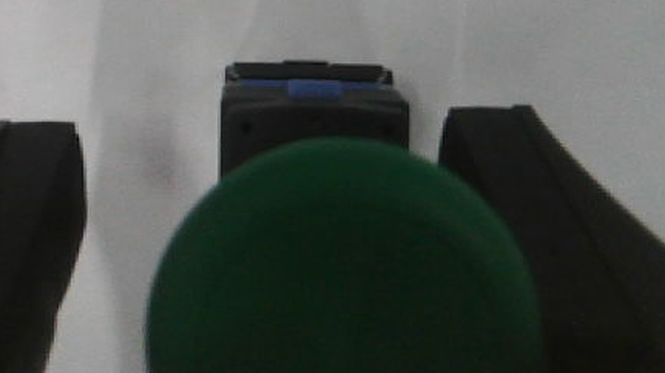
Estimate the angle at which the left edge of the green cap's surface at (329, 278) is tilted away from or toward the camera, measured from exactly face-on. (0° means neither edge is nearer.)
3° away.
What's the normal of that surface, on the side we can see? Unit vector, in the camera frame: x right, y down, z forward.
(-0.05, -0.20, -0.98)
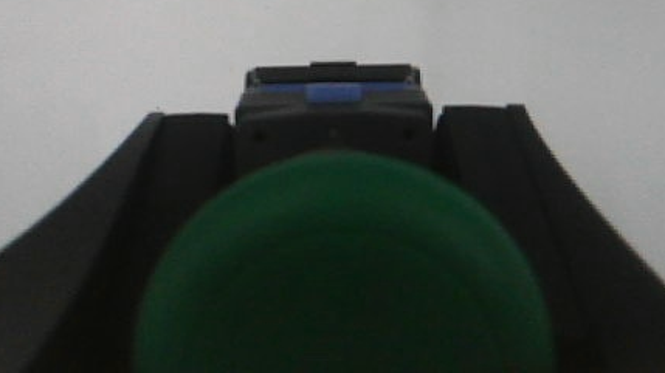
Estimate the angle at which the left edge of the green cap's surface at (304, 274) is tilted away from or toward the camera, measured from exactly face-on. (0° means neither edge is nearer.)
3° away.
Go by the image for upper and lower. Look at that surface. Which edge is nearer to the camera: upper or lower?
Lower.
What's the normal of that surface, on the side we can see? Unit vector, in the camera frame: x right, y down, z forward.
(-0.01, -0.29, -0.96)
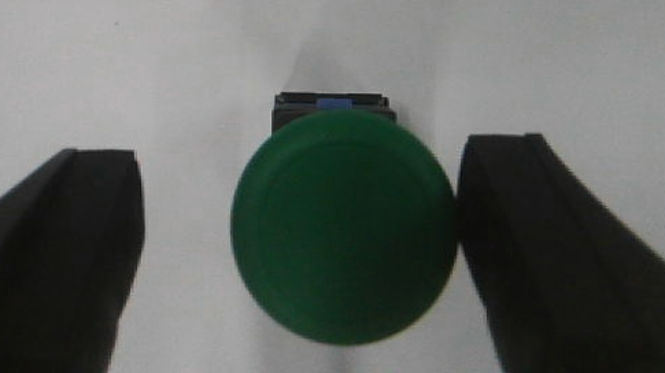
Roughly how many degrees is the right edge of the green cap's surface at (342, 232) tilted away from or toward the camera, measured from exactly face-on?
0°.
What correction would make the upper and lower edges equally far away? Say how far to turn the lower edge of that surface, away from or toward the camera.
Turn it 13° toward the camera.
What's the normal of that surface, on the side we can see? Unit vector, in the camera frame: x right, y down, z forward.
(-0.01, 0.17, -0.99)
